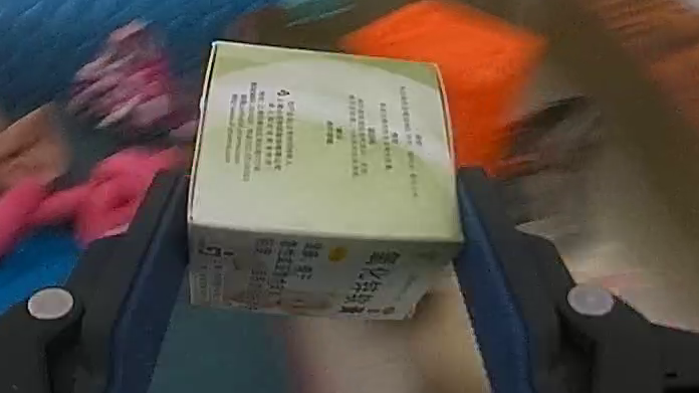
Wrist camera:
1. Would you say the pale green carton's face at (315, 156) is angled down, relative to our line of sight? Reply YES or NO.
NO
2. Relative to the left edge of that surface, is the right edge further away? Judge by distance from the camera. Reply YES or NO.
YES
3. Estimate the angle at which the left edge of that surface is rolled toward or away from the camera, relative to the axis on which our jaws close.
Toward the camera by 8 deg.
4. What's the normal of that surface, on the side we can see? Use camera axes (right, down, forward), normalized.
x=0.19, y=-0.49, z=-0.85
